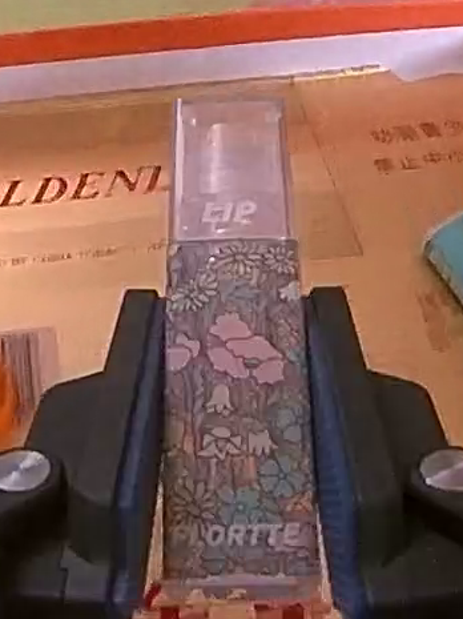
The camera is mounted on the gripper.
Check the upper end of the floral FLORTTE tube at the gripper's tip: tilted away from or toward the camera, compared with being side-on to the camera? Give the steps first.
Ends: upper (227,99); lower (242,598)
Axis, lower to upper (right, down, forward): (-0.03, -0.90, 0.43)
Result: away from the camera
